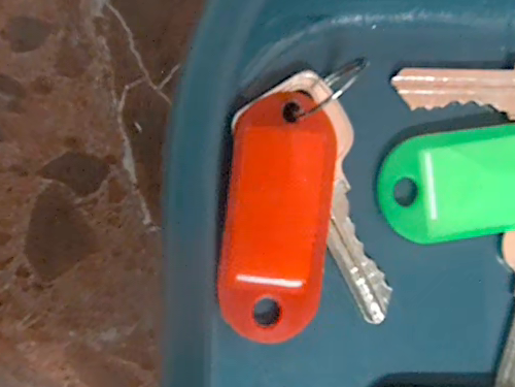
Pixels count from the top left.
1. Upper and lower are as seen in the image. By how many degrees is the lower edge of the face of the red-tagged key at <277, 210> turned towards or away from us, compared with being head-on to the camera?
4 deg away
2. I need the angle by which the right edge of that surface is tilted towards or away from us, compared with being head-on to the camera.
9 deg away
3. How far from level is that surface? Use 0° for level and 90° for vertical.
9 deg
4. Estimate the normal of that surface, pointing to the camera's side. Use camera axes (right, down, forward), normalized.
(0.12, 0.06, -0.99)
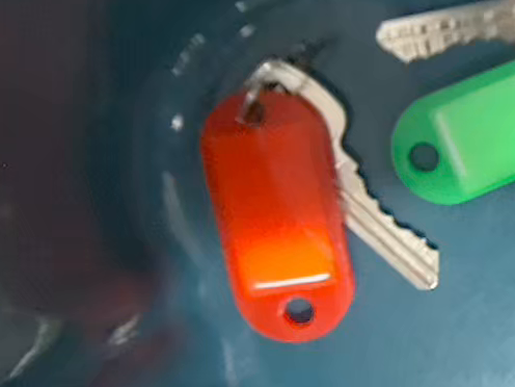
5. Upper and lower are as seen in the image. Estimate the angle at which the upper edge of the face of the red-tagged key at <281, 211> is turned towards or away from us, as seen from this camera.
18 deg towards
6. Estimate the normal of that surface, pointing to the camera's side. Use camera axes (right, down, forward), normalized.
(-0.33, 0.28, -0.90)
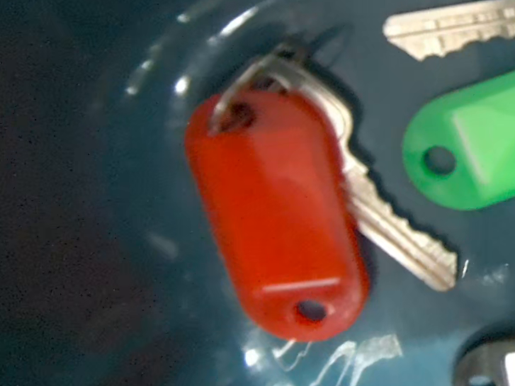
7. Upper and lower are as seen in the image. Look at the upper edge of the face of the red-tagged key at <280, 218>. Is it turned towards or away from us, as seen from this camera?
towards
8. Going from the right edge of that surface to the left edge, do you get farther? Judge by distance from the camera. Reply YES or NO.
YES
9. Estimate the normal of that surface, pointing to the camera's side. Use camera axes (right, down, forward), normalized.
(-0.43, 0.45, -0.78)
